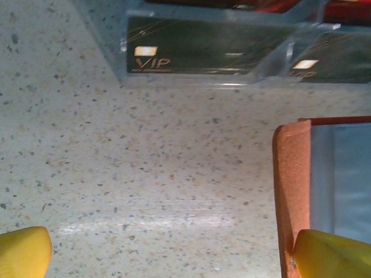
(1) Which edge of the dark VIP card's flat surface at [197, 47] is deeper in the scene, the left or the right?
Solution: right
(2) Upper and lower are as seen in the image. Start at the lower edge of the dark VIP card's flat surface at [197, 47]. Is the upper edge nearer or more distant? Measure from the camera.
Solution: nearer
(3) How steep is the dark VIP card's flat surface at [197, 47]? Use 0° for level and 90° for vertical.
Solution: 68°
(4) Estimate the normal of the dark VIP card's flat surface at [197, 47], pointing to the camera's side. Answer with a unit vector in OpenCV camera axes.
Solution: [0.10, 0.98, -0.18]
